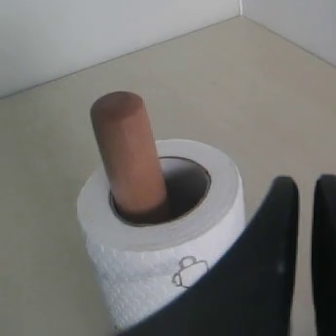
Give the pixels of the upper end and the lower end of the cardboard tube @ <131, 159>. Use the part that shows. <111, 93> and <151, 226>
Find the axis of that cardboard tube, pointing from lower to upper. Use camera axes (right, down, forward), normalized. [-0.25, -0.86, -0.43]
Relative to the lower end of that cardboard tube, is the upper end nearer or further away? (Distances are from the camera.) Nearer.
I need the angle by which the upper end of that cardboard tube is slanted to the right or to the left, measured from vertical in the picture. 17° to the left.
